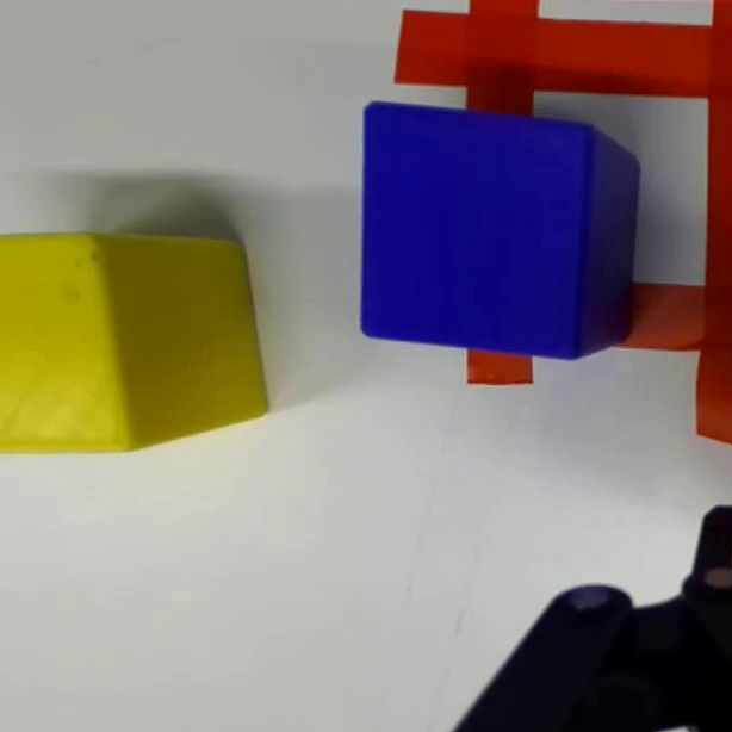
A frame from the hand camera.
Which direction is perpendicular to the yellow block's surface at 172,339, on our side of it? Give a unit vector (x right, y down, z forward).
(0.87, -0.05, -0.49)
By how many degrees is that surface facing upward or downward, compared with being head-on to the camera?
6 deg up
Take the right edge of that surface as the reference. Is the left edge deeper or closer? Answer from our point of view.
closer
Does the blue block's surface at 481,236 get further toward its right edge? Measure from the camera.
no
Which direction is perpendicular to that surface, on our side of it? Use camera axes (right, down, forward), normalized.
(-0.47, 0.15, -0.87)
